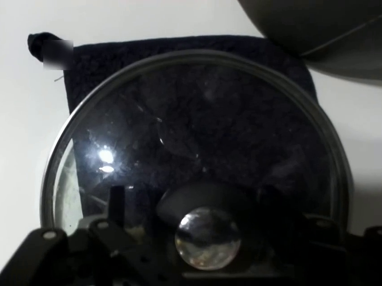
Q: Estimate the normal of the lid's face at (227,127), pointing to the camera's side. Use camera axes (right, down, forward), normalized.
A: x=0.21, y=-0.01, z=-0.98
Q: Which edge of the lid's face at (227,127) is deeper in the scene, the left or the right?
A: Right
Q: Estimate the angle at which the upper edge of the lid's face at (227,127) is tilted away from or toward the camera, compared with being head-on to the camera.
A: 3 deg away
